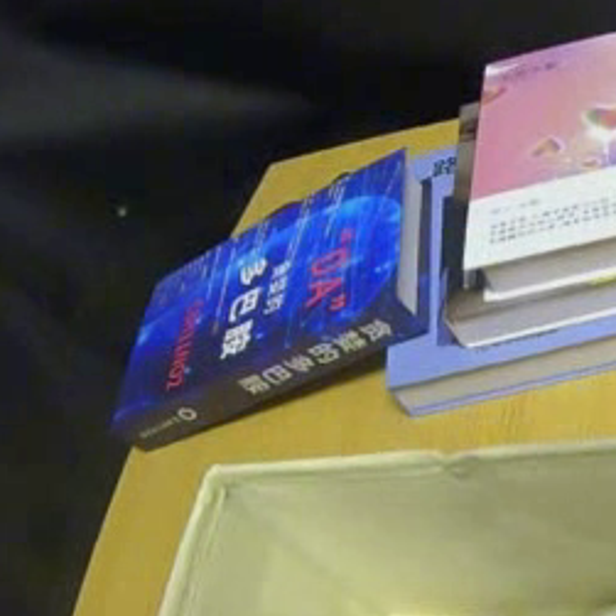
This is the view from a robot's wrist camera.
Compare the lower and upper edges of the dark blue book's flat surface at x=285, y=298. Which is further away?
upper
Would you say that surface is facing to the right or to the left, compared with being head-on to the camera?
left
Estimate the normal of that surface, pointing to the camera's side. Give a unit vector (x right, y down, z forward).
x=-0.63, y=-0.56, z=-0.54
